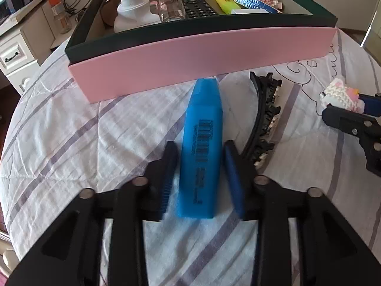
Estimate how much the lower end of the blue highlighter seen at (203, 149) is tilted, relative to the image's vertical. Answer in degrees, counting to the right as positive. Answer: -5
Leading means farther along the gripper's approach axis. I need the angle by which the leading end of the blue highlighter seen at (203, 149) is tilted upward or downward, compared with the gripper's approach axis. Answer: 43° up
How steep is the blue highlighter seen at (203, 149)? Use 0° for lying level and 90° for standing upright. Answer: 7°
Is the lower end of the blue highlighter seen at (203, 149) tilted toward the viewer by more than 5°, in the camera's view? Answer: Yes
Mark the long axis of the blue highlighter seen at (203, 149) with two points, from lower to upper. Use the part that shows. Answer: (196, 219) and (209, 77)
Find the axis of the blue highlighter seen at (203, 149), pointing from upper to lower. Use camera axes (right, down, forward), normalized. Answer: [-0.11, 0.94, -0.31]
